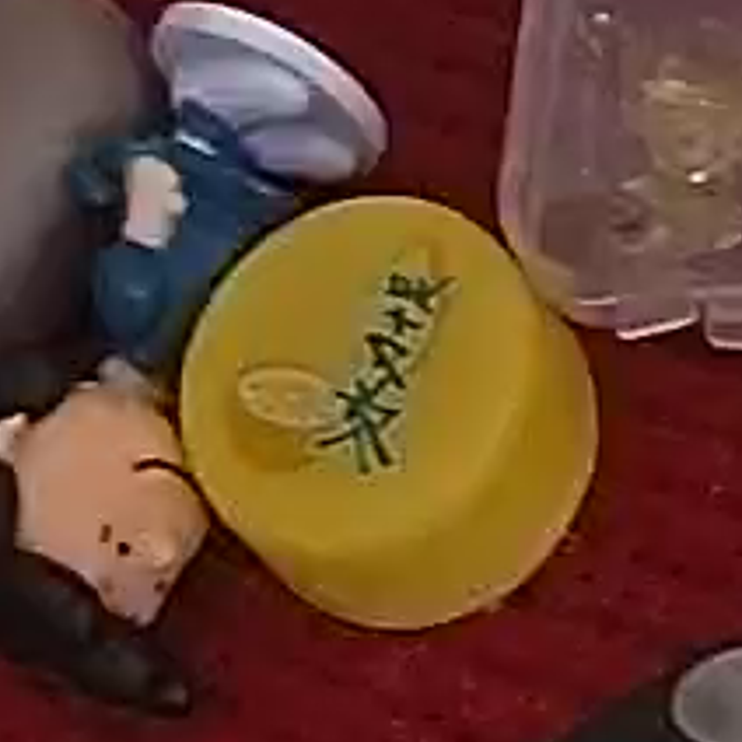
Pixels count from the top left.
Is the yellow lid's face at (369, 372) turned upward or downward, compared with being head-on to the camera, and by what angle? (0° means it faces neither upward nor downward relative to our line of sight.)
30 deg up

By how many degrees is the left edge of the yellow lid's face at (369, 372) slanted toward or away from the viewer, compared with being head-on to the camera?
27 deg away

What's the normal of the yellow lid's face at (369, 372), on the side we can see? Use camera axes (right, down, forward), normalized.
x=-0.41, y=-0.45, z=-0.79

